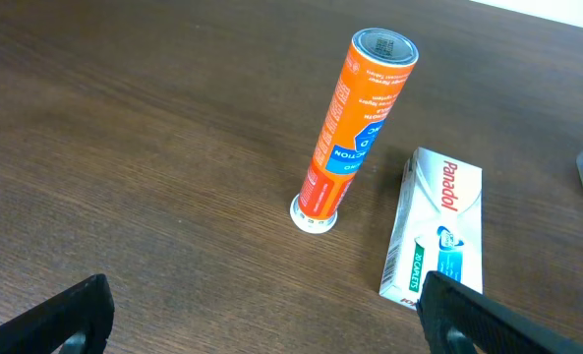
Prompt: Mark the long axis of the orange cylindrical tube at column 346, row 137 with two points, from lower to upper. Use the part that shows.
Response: column 305, row 230 and column 392, row 32

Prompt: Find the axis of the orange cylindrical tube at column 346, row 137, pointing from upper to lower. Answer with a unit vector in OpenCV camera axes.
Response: x=-0.16, y=0.58, z=0.80

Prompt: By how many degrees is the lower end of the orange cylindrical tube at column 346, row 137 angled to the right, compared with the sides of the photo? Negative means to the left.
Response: -24

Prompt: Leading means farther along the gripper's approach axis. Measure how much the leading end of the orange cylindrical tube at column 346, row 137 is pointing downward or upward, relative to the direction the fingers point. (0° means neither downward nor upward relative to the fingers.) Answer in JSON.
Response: {"direction": "down", "degrees": 62}

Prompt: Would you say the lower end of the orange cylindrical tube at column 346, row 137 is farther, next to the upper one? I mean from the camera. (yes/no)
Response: yes

